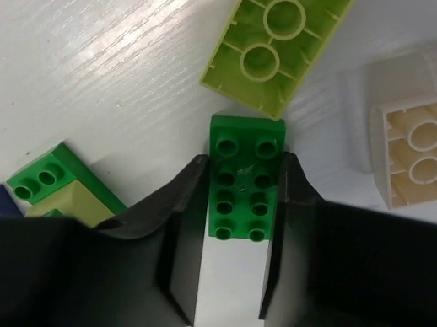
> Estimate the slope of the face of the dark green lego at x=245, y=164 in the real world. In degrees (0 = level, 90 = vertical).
0 degrees.
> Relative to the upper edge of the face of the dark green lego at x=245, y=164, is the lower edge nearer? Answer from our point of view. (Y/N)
N
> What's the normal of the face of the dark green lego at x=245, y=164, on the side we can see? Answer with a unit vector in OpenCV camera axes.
[-0.08, 0.57, -0.82]
